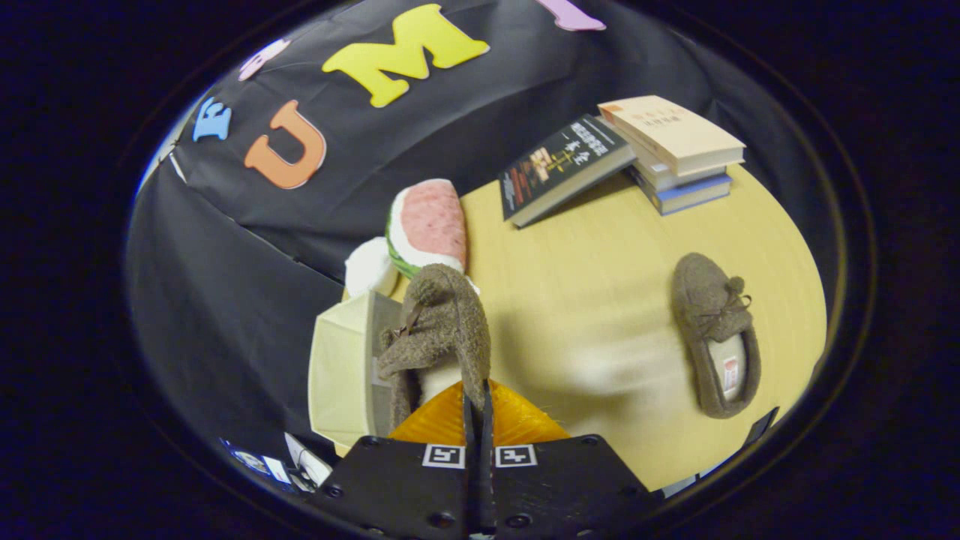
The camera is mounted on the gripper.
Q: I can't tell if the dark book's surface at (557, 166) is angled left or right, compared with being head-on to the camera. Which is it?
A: left
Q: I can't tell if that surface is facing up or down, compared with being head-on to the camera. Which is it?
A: up
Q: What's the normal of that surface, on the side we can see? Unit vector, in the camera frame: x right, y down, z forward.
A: [-0.77, -0.31, -0.55]
